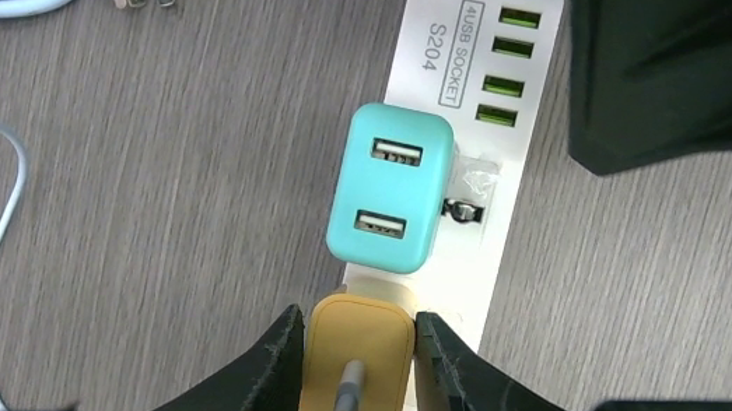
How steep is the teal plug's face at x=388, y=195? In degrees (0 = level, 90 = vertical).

1°

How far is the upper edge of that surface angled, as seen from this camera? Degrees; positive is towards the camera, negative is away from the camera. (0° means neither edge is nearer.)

-3

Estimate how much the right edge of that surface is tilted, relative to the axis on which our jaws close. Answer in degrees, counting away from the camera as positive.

-9

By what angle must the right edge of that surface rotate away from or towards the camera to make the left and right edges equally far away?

Turn it away from the camera by 7°

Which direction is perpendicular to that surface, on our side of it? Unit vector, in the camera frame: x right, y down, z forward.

[-0.17, -0.04, -0.99]

